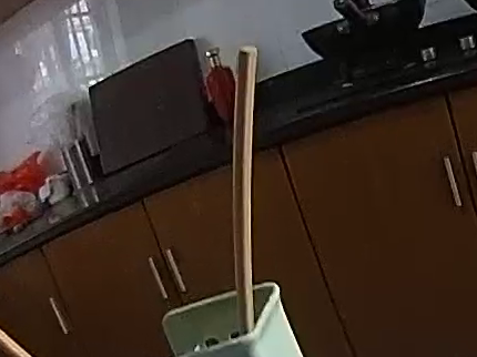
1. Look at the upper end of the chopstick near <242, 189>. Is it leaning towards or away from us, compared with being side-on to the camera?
Towards
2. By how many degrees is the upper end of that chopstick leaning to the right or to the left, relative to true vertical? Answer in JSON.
{"direction": "right", "degrees": 18}
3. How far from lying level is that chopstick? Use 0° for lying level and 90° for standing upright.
66°
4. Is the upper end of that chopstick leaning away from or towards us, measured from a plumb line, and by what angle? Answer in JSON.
{"direction": "towards", "degrees": 17}
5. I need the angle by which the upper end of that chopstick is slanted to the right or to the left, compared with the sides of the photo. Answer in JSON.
{"direction": "none", "degrees": 0}
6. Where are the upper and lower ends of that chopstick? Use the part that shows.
<249, 46> and <247, 333>
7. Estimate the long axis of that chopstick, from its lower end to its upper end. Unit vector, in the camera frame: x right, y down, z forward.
(-0.02, -0.93, -0.38)
